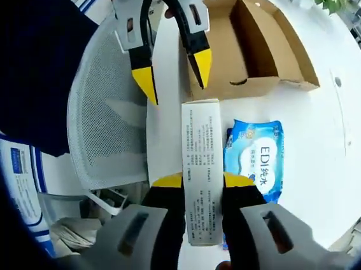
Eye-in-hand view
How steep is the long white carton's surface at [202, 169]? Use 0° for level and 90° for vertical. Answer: 3°
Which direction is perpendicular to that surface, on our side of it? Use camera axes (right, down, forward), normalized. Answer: [-0.21, -0.09, -0.97]
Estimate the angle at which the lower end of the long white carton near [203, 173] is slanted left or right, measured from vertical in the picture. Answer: Right by 3°
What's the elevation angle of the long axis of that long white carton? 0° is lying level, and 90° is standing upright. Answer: 1°
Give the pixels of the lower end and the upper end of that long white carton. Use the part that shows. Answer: [206, 245] and [199, 99]
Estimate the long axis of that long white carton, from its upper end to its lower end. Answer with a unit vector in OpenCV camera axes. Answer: [0.01, 1.00, -0.10]
